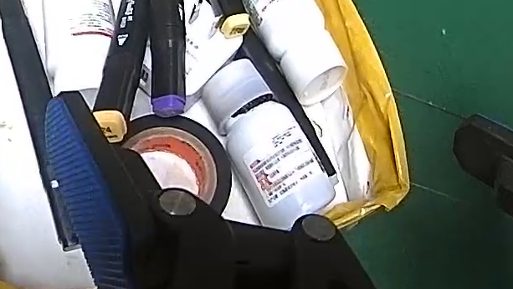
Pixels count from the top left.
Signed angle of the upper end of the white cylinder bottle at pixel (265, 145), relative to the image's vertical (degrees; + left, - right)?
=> 27
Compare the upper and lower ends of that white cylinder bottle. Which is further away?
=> The upper end.
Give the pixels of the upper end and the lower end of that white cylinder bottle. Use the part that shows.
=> (222, 67) and (302, 224)
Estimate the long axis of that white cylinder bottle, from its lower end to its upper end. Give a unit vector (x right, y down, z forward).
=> [-0.48, -0.83, 0.28]
